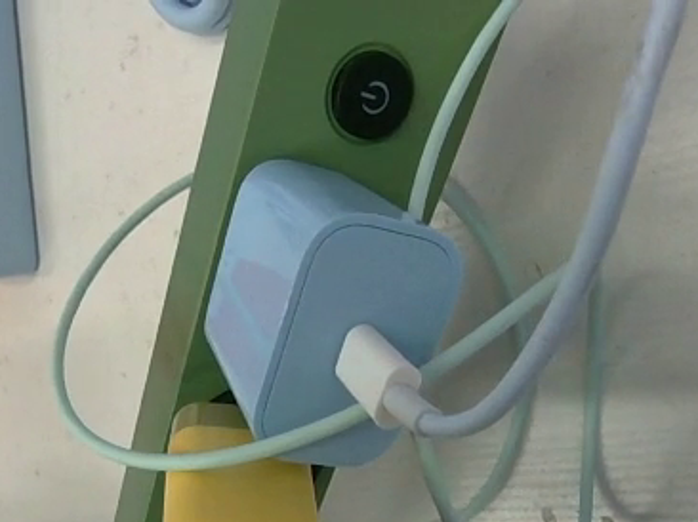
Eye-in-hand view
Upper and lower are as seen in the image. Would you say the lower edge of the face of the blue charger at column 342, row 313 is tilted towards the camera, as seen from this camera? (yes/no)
No.

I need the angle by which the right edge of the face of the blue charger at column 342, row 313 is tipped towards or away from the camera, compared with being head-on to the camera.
10° away.

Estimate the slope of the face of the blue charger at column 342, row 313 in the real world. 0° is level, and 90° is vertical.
46°.

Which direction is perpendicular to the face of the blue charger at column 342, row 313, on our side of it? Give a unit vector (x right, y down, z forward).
[0.17, 0.25, -0.95]

